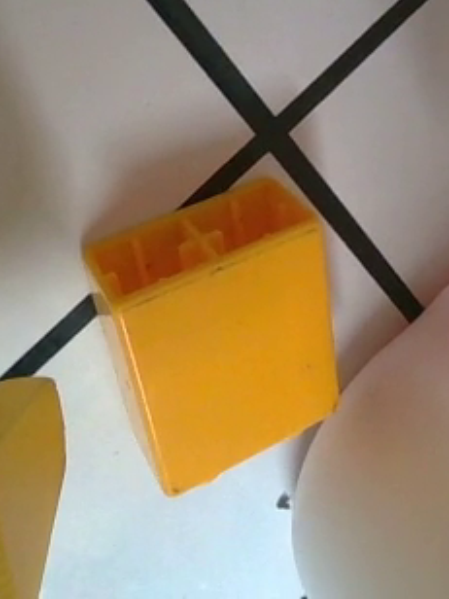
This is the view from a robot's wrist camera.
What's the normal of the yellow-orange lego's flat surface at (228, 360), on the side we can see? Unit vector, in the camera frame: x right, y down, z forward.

[0.43, 0.56, -0.71]

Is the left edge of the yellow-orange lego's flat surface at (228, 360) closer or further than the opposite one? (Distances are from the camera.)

closer

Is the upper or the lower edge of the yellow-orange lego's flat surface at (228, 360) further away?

lower

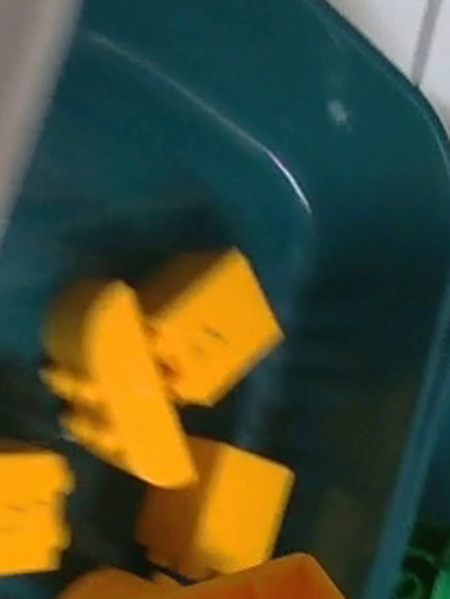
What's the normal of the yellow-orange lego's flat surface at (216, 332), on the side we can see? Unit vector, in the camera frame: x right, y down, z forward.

[0.64, -0.01, -0.76]

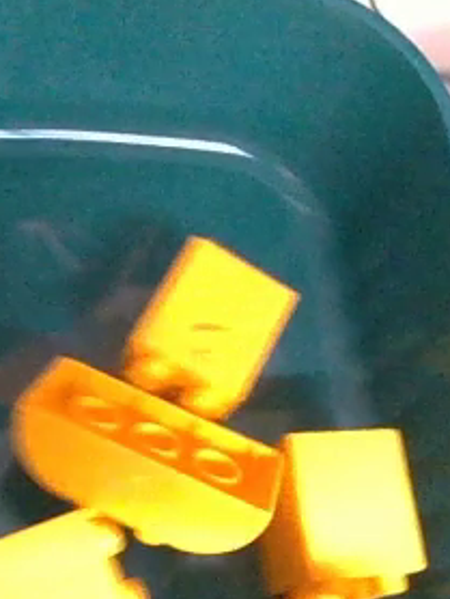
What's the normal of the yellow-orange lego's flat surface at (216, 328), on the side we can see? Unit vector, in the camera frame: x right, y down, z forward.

[0.31, -0.45, -0.84]

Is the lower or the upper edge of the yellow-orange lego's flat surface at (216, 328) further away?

upper

